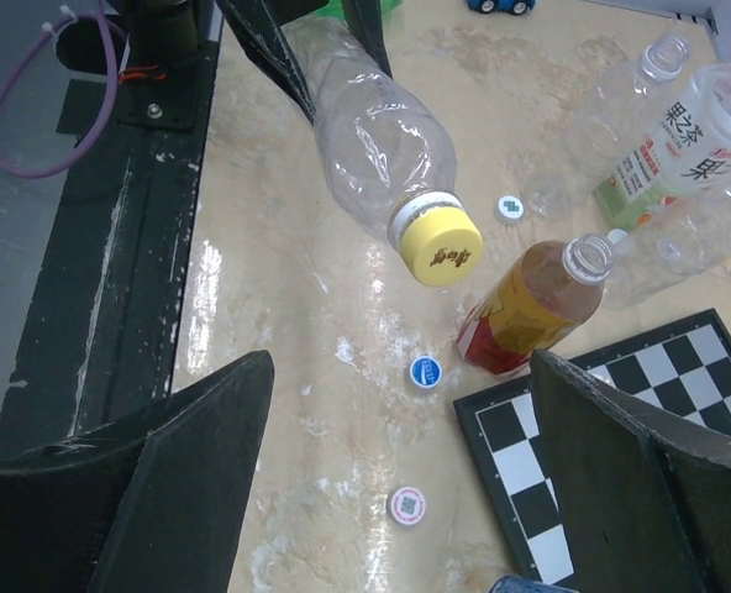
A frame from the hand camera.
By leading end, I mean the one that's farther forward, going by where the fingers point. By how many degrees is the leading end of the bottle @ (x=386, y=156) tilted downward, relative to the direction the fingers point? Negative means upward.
-8
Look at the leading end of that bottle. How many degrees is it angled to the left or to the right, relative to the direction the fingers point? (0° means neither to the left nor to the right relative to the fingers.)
left by 23°
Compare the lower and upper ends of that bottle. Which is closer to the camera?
lower
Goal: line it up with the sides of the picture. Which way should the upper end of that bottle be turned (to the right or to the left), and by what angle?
turn it right by 30°
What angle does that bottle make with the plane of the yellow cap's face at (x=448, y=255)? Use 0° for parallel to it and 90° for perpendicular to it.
76°
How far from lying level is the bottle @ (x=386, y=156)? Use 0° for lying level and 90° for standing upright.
13°
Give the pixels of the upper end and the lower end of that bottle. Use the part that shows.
(x=303, y=13) and (x=458, y=280)
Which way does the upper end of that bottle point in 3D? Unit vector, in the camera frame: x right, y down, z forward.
[-0.35, -0.78, 0.52]
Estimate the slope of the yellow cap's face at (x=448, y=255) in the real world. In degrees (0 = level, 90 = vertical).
63°
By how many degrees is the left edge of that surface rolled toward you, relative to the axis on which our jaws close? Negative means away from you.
21
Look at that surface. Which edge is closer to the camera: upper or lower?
upper
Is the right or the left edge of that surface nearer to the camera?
left
